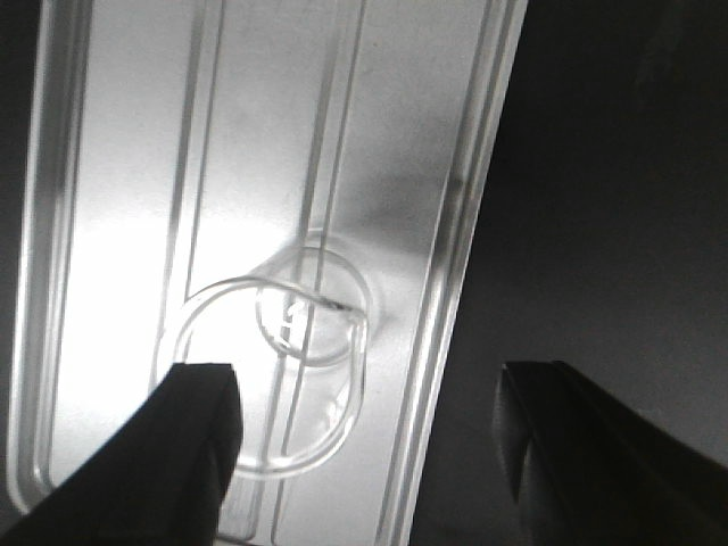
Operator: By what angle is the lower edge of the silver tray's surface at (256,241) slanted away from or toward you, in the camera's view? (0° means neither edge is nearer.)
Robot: Away by 6°.
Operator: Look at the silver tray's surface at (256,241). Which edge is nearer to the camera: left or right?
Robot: Right.
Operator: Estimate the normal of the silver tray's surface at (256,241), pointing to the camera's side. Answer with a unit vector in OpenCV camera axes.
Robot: [-0.13, 0.15, -0.98]
